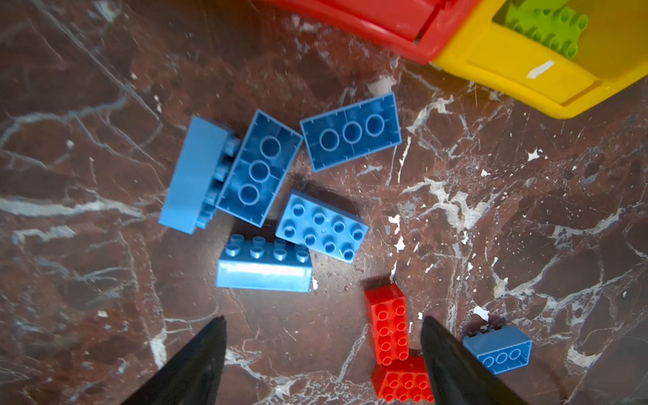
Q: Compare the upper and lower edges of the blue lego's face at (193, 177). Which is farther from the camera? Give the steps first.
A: Normal (right, down, forward): [0.17, 0.27, -0.95]
Result: The lower edge
